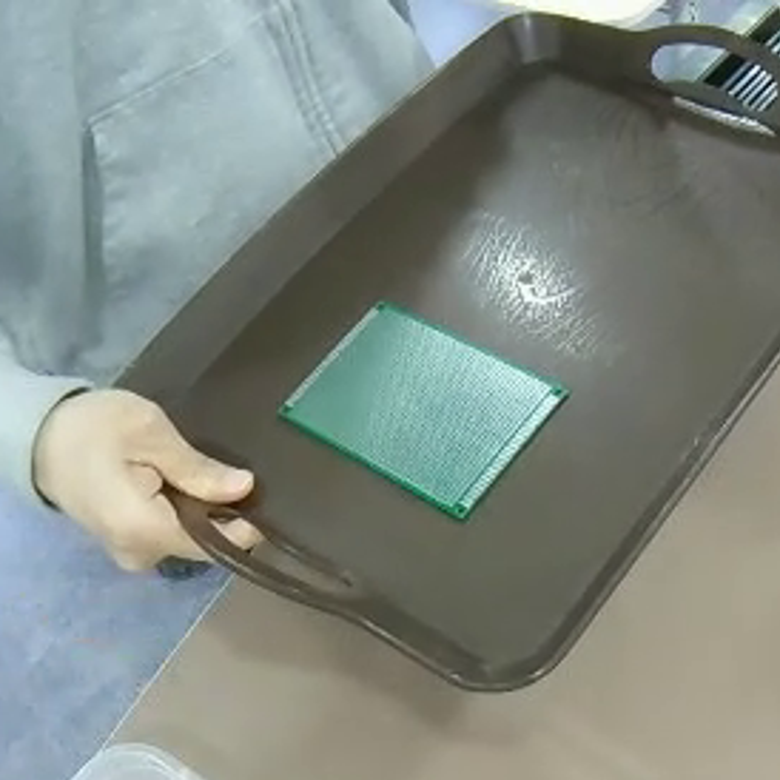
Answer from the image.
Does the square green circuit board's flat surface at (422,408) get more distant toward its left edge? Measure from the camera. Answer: yes
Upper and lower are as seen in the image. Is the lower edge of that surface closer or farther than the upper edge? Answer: closer
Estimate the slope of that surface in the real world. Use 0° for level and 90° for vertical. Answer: 4°
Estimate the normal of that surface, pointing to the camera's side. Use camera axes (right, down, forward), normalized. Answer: x=-0.28, y=-0.59, z=-0.75
